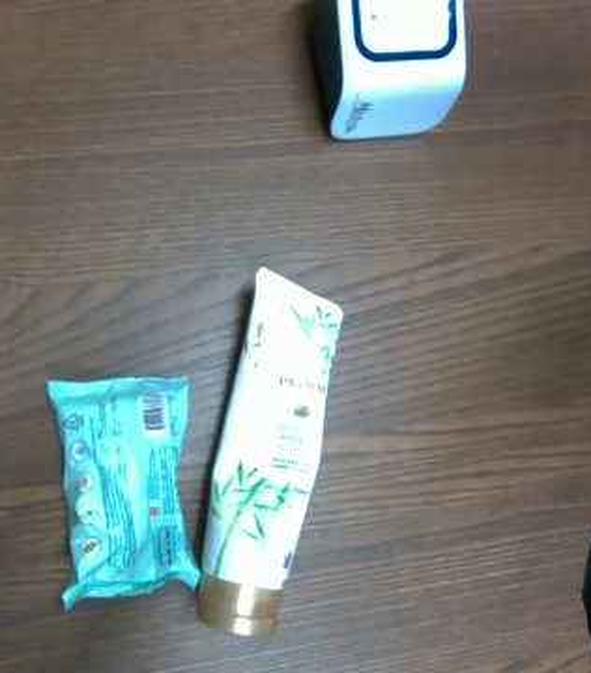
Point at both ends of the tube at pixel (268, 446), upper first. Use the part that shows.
(300, 275) and (233, 632)
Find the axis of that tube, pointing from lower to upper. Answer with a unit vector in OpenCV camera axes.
(0.18, -0.95, 0.26)
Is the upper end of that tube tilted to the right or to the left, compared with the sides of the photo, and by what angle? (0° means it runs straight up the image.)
Right by 11 deg.
